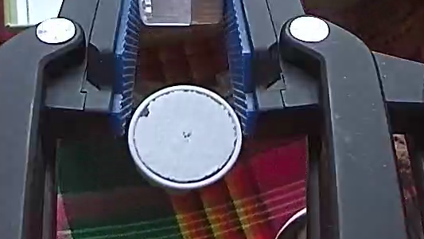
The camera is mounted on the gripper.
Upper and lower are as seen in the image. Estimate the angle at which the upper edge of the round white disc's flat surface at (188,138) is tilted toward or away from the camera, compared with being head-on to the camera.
away from the camera by 8°
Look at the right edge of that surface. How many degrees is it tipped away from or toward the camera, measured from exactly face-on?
away from the camera by 6°
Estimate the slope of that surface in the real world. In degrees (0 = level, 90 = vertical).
1°
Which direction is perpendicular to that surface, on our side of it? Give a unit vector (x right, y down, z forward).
x=0.14, y=-0.17, z=-0.97
